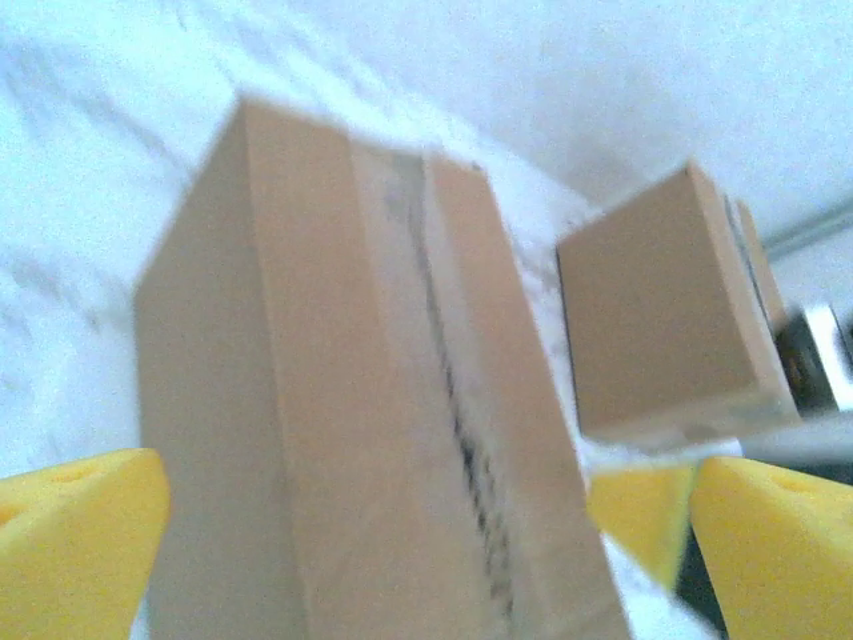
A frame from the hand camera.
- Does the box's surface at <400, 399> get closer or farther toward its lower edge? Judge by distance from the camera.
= Closer
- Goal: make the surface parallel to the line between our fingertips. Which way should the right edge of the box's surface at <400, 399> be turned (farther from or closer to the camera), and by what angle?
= Turn it closer to the camera by 37 deg
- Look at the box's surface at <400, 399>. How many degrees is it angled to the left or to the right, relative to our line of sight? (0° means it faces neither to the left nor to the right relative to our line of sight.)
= To the right by 36 deg
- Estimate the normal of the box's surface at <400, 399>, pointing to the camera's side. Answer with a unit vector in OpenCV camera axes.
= x=0.60, y=-0.37, z=-0.71
